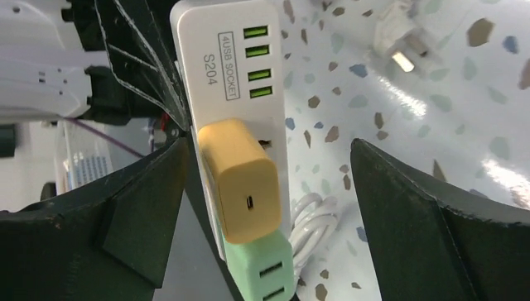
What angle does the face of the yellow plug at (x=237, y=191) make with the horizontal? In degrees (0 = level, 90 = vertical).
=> 71°
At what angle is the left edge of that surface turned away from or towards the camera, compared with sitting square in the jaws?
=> towards the camera by 20°
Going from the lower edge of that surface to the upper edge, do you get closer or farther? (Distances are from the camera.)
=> closer
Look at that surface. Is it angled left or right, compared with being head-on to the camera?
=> right
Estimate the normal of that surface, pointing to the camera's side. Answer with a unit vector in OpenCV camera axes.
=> x=0.32, y=0.44, z=-0.84
